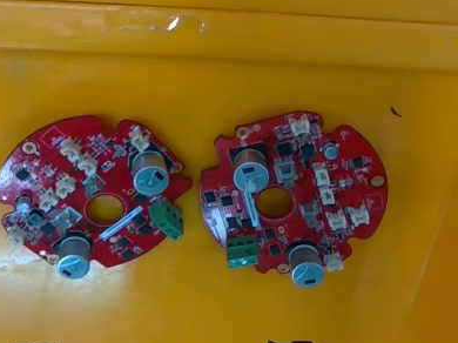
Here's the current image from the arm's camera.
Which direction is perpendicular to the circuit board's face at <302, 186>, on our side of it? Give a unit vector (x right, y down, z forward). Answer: x=-0.01, y=0.46, z=-0.89
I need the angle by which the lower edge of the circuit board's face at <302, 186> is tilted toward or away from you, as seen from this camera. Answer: 29° away
